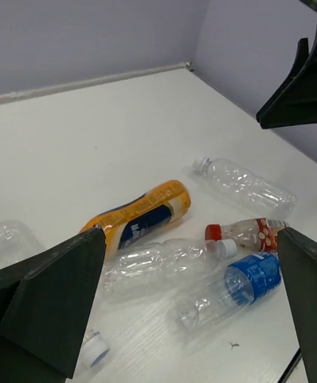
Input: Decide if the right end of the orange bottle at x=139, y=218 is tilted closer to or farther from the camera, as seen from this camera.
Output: farther from the camera
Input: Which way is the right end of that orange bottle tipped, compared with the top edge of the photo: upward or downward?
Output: upward
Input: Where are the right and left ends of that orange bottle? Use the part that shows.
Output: x=188, y=192 and x=87, y=246
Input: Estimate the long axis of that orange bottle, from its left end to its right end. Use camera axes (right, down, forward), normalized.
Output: [0.76, -0.37, 0.54]
